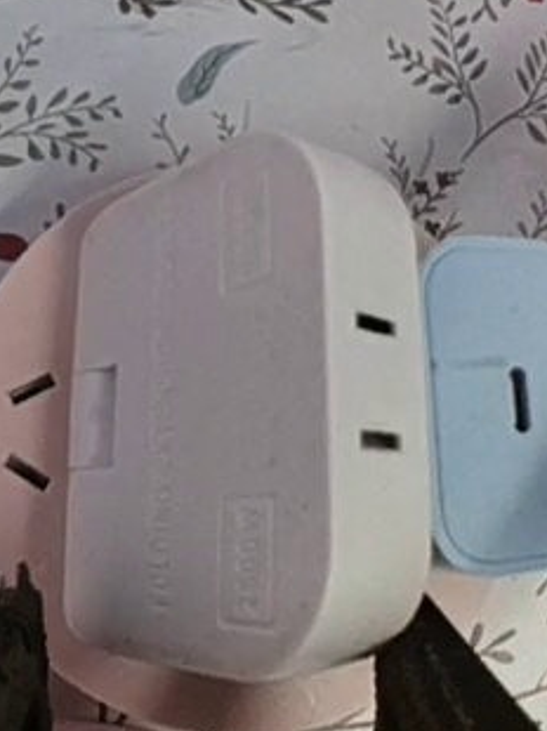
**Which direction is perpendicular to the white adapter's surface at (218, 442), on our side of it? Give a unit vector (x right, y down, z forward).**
x=-0.60, y=-0.16, z=-0.78

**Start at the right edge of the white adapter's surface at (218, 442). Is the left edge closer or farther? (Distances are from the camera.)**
farther

